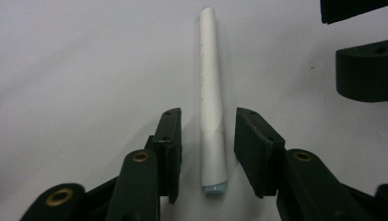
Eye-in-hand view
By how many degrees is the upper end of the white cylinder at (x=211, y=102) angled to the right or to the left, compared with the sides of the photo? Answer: to the left by 2 degrees
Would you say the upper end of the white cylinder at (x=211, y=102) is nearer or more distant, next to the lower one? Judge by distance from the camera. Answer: more distant
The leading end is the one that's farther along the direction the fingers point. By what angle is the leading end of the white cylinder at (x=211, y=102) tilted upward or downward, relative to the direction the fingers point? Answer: upward by 40 degrees
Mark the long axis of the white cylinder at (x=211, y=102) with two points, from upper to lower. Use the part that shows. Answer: (x=207, y=7) and (x=214, y=193)
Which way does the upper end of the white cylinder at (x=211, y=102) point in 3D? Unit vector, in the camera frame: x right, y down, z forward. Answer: (0.01, -0.84, 0.54)
